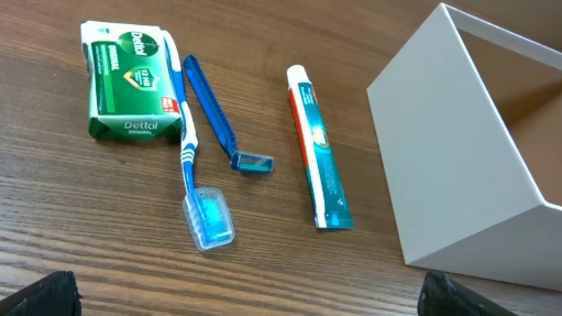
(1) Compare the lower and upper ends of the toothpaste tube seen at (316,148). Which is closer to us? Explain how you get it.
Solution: Ends: upper (294,65); lower (337,230)
Axis, lower to upper (right, down, forward): (-0.19, -0.89, 0.42)
Result: The lower end.
